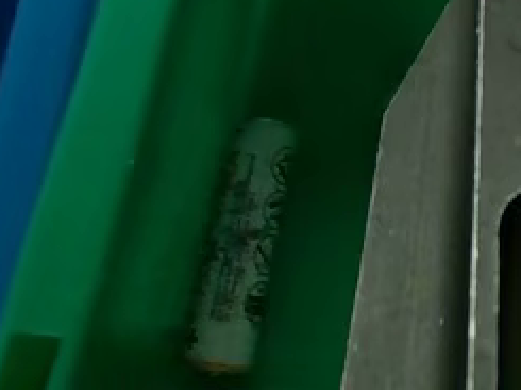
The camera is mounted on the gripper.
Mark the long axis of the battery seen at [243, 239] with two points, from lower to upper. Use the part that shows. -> [216, 374] and [268, 119]
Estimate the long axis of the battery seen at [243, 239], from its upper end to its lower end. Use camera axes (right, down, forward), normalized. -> x=-0.17, y=0.98, z=-0.09
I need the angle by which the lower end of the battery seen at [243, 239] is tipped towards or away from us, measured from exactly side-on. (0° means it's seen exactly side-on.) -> 2 degrees towards us.
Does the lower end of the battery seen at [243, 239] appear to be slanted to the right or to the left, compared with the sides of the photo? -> To the left.
